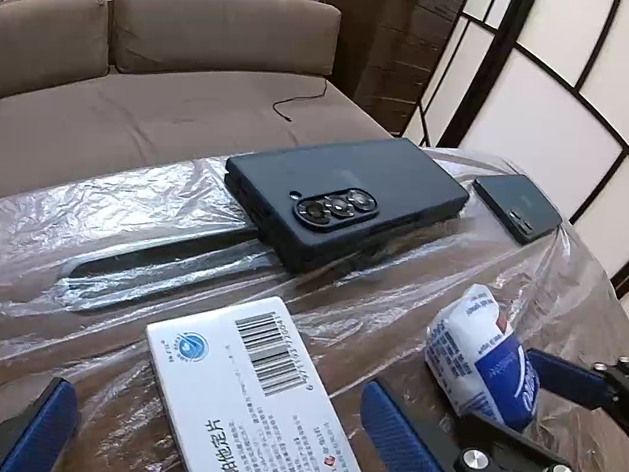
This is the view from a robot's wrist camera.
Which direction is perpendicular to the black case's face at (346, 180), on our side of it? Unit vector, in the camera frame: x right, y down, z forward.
[0.33, -0.67, -0.67]
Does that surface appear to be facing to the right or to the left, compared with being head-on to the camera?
to the right
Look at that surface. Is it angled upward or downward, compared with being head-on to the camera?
upward
